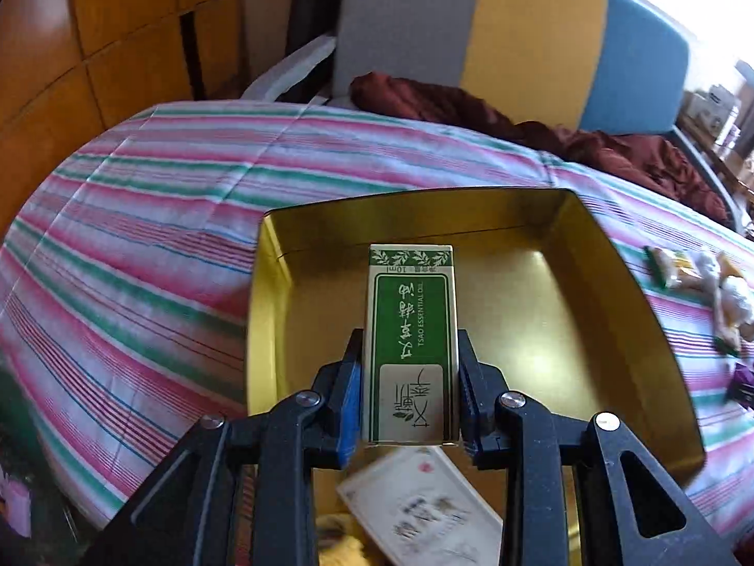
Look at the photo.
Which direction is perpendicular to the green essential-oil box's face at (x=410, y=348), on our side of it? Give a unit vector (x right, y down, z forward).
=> [-0.09, -0.39, -0.92]
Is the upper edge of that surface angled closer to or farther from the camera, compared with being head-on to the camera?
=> Farther
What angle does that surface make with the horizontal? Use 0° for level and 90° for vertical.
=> 11°
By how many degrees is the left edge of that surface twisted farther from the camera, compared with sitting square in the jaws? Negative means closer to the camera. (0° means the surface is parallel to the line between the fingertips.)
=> 1
